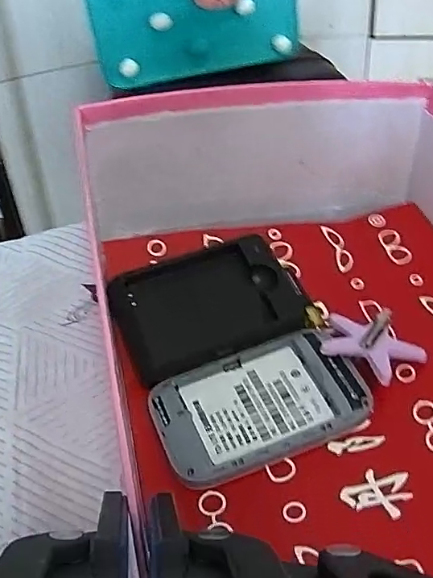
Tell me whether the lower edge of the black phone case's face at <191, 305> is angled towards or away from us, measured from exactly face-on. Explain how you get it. Normal (right, down, forward): [0.02, -0.59, -0.81]
Result: Towards
